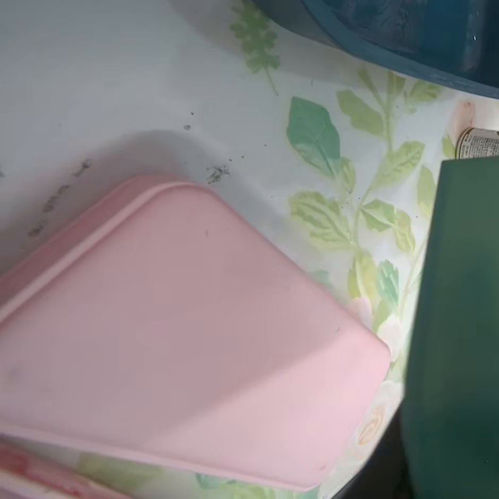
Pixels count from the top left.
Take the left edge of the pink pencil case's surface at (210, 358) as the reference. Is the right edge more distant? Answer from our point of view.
Yes.
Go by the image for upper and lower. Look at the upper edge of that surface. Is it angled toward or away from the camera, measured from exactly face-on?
Toward the camera.
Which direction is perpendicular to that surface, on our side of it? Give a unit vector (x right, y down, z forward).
[0.44, 0.28, -0.85]
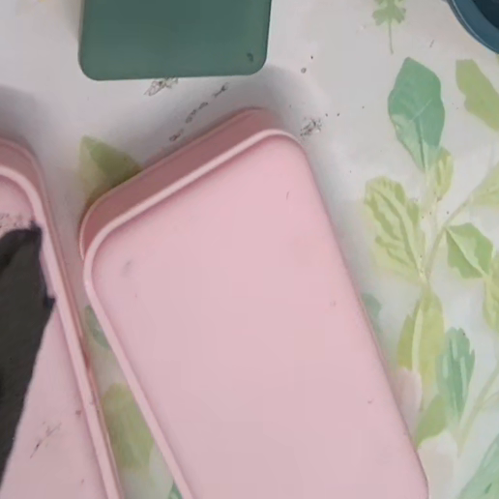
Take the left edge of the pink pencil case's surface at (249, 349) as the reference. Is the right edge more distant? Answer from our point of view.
Yes.
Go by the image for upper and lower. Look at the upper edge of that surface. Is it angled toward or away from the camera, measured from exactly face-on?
Toward the camera.
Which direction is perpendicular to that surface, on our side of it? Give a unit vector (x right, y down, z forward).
[0.29, 0.45, -0.85]
